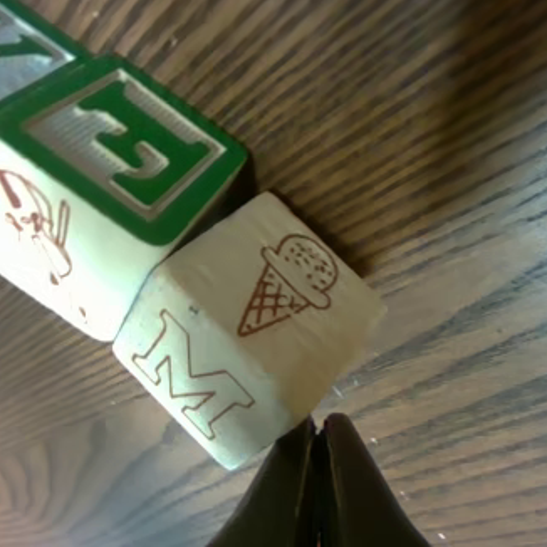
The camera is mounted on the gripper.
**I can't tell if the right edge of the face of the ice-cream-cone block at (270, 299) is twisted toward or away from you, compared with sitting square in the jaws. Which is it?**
away

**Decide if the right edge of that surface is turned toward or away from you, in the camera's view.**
away

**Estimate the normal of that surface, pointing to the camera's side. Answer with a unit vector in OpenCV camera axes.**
[0.43, -0.41, -0.80]

